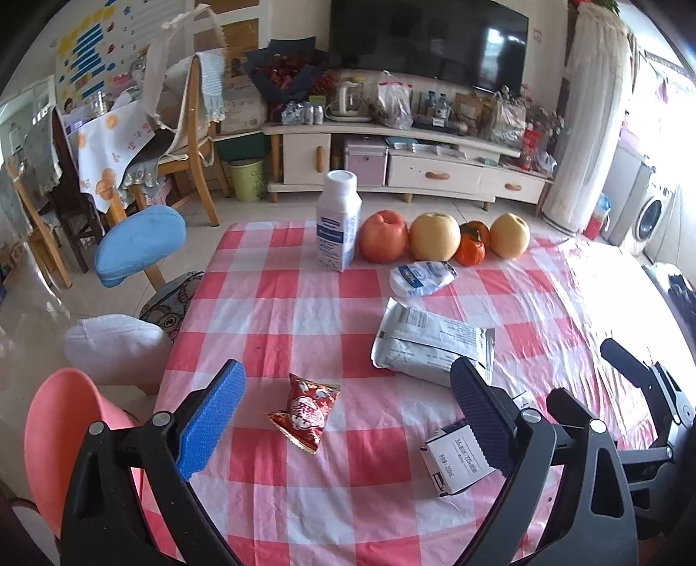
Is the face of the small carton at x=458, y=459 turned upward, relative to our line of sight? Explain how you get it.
Normal (right, down, forward): (0.00, -0.78, -0.63)
Result: Yes.

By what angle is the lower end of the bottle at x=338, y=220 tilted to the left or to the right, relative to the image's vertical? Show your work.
Ends: lower x=334, y=271; upper x=341, y=170
Result: 4° to the left.

